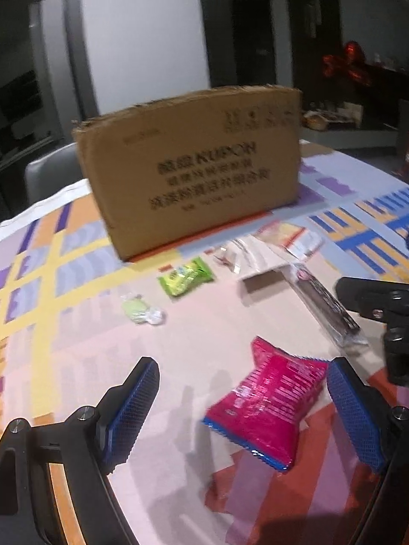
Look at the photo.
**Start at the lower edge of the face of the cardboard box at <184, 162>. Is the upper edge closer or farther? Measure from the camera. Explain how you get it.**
Normal (right, down, forward): [0.34, 0.60, -0.72]
Result: Closer

